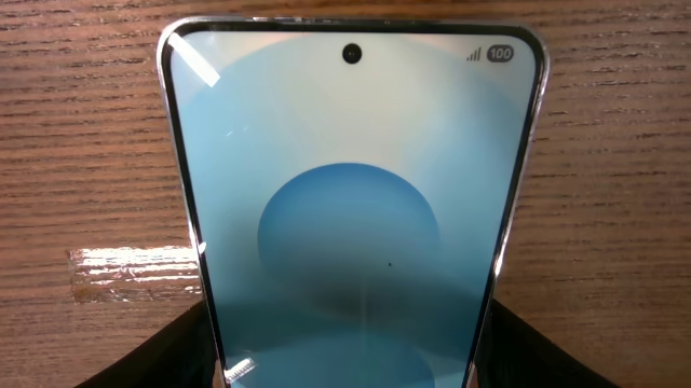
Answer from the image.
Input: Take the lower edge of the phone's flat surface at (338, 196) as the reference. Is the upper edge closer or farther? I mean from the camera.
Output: Closer
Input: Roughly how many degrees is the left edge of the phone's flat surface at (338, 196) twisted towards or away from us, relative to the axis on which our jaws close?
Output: 1° towards us
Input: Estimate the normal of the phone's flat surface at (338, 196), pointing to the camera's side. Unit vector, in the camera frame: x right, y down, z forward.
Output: x=0.01, y=0.40, z=-0.92
